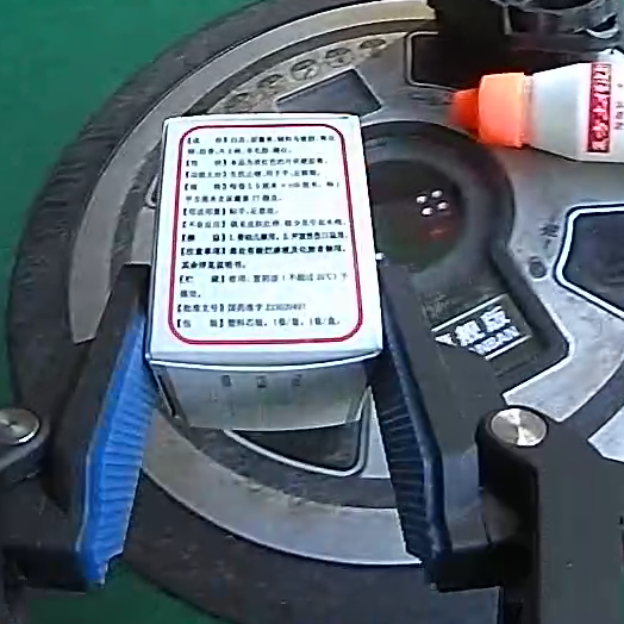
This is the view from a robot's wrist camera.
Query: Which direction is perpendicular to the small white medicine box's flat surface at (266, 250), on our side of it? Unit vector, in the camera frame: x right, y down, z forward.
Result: (0.03, -0.42, -0.91)
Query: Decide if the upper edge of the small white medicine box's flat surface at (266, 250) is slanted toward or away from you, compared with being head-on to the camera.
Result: away
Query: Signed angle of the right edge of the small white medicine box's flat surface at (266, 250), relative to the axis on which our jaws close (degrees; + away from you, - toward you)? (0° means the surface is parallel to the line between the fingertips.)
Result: -2
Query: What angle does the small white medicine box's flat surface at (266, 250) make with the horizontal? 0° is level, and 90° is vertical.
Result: 12°
